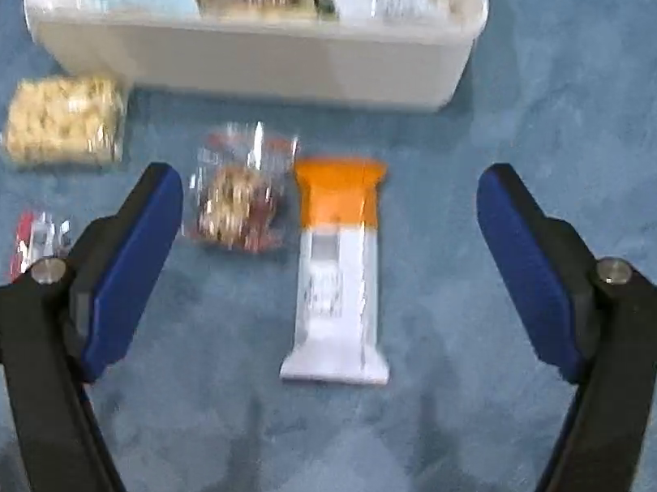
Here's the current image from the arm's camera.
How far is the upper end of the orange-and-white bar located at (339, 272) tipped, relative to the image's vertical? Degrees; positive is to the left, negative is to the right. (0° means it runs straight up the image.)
-1

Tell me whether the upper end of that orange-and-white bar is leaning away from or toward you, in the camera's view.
Away

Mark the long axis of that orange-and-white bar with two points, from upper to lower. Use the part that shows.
(341, 156) and (337, 386)

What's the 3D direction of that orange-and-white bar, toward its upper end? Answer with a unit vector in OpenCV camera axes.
x=0.03, y=-0.96, z=0.27

